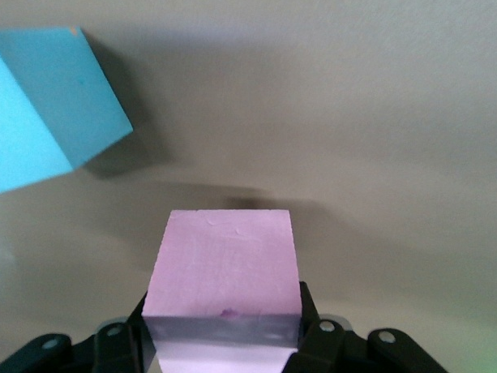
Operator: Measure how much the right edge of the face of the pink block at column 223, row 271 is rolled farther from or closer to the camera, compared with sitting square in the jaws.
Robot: 2 deg closer
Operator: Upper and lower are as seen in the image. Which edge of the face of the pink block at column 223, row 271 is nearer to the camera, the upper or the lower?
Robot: Lower
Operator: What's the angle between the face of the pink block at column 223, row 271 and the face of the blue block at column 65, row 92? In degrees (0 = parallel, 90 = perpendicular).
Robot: 75 deg
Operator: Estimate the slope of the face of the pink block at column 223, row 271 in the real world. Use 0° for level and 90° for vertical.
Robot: 79 deg
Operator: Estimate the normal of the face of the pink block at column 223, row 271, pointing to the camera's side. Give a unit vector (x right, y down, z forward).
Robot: (-0.04, -0.76, -0.65)
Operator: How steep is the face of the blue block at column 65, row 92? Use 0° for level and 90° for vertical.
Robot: 84 deg
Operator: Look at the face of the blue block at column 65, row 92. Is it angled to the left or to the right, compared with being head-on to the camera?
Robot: Right
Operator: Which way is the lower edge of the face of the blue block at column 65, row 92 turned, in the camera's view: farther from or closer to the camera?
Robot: Closer
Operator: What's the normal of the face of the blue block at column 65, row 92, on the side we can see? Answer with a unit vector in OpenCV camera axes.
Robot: (0.95, -0.23, -0.19)
